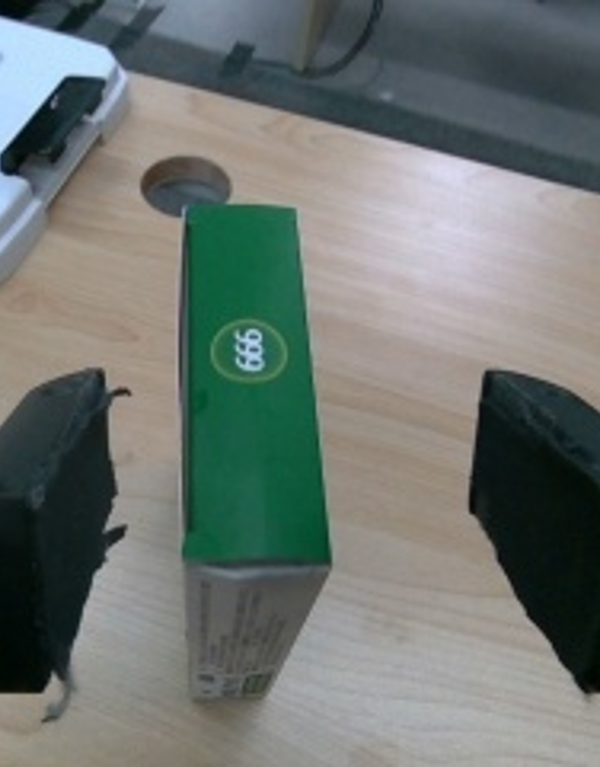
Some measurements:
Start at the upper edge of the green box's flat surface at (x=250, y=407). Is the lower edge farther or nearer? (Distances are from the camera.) nearer
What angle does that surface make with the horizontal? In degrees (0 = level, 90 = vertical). 1 deg
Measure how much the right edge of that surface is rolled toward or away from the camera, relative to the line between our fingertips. 3 deg away
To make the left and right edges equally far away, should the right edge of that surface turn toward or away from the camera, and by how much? turn it 5 deg toward the camera
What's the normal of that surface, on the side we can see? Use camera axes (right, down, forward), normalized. [0.13, -0.54, -0.83]
